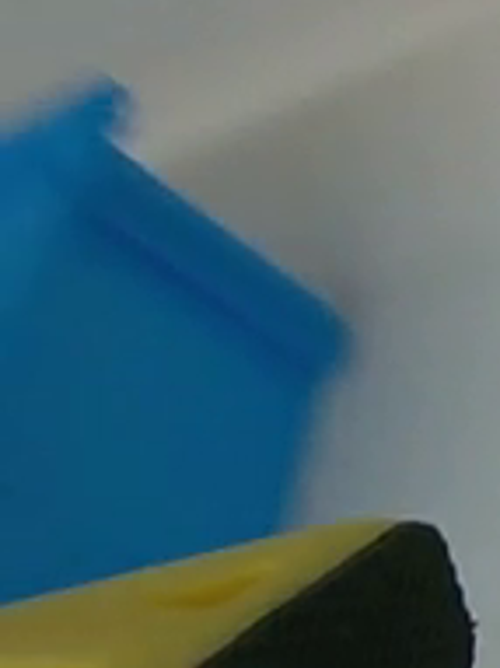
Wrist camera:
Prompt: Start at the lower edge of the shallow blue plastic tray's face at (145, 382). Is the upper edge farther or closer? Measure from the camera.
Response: Farther

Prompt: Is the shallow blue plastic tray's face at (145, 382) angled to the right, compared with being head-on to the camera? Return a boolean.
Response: True

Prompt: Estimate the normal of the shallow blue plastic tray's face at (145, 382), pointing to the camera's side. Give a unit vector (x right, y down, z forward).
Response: [0.74, -0.30, -0.61]

